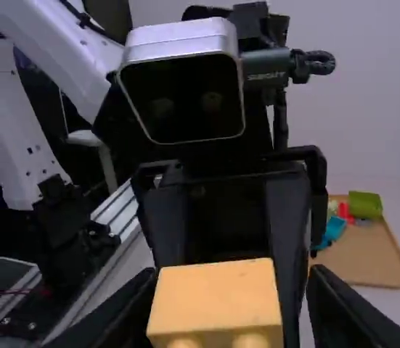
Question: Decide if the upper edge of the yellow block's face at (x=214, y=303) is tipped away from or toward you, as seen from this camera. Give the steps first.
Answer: Normal (right, down, forward): x=-0.18, y=-0.79, z=-0.58
Result: away from me

